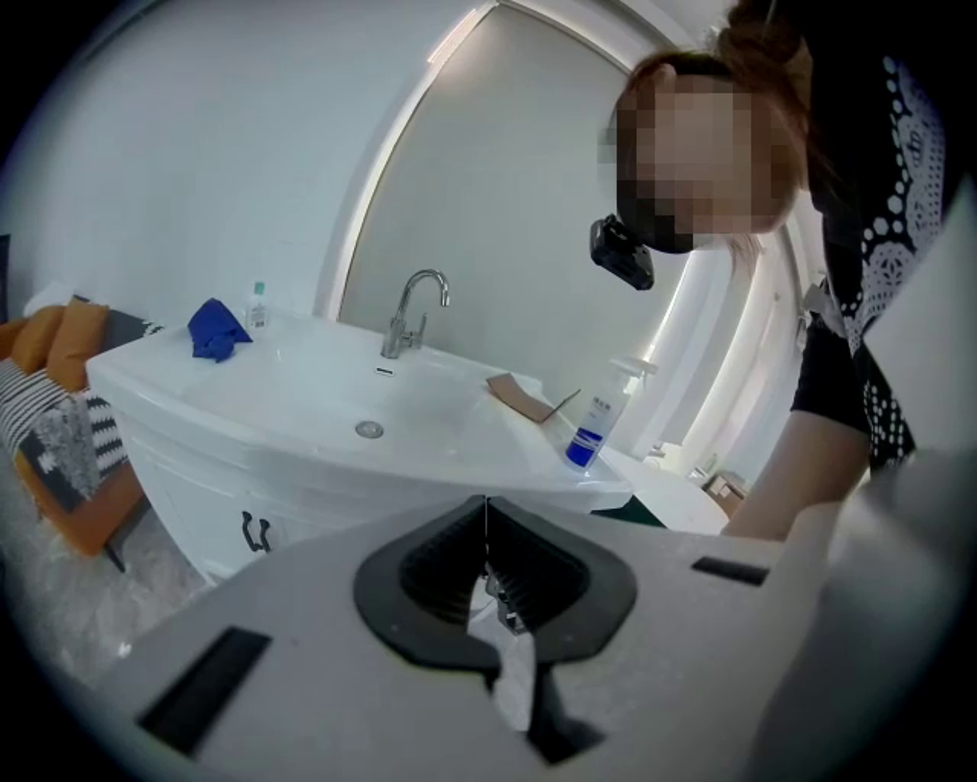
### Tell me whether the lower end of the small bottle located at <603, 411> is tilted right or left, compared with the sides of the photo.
left

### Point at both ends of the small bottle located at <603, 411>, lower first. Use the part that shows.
<574, 464> and <630, 355>

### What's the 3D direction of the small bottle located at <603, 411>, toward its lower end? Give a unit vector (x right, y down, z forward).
[-0.36, 0.90, 0.25]

